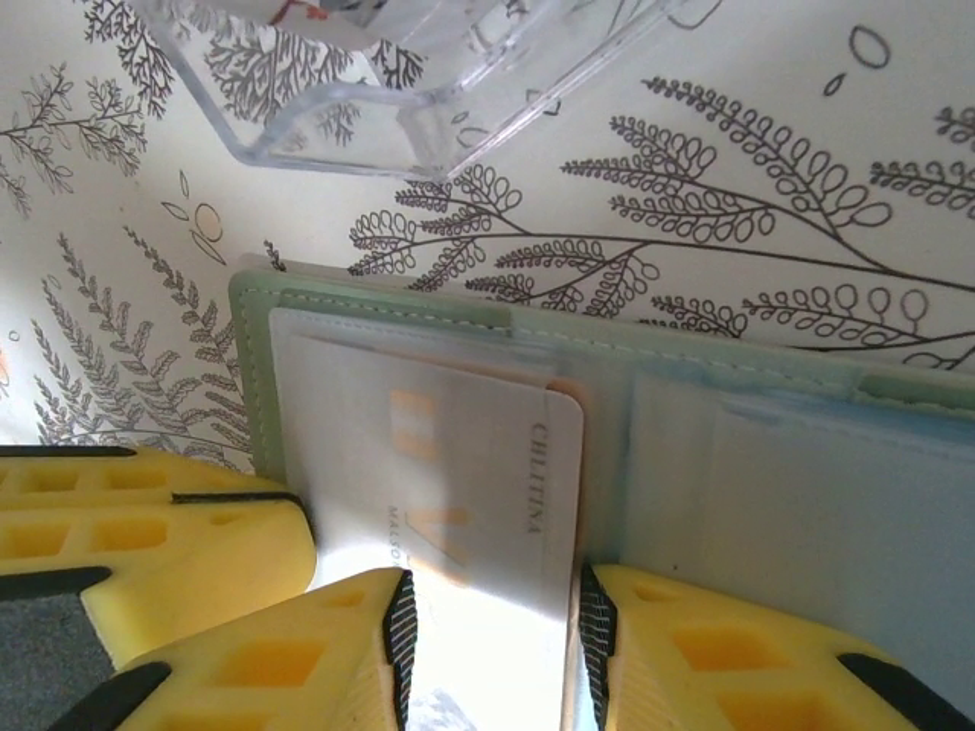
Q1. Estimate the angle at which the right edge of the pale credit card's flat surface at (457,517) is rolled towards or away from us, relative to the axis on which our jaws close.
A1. 30° towards us.

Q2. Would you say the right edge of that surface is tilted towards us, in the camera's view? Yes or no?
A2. Yes.

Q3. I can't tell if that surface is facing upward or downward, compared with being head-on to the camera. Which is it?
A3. Downward.

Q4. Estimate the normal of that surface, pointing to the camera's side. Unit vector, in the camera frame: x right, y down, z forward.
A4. [-0.50, 0.30, -0.81]

